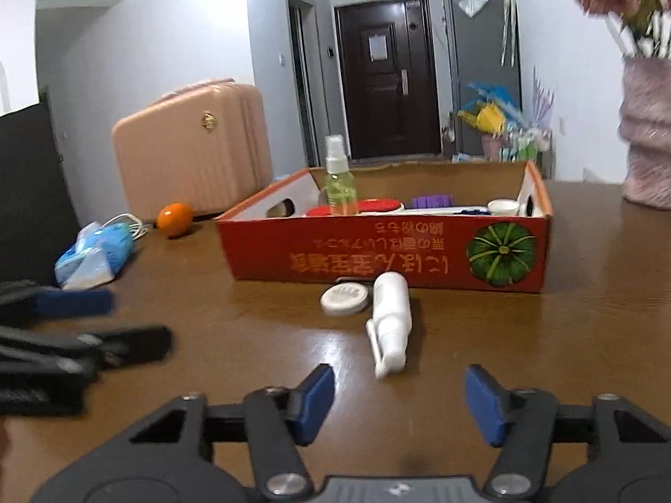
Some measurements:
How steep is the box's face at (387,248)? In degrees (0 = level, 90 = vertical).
88 deg

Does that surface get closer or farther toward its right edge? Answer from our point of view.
Closer

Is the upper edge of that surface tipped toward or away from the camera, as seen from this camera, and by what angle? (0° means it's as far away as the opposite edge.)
Toward by 28 deg

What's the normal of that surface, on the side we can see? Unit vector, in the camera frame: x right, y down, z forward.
(-0.37, 0.46, -0.80)

